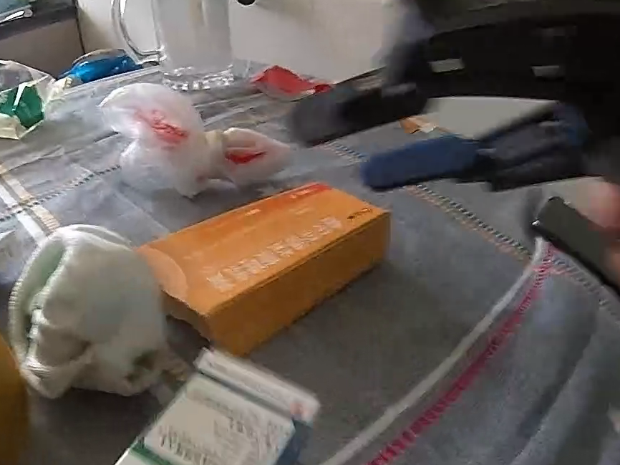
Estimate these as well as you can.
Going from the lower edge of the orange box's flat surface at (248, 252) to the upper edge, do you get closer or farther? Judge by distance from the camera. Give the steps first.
Normal (right, down, forward): x=0.08, y=-0.83, z=-0.55
Result: farther
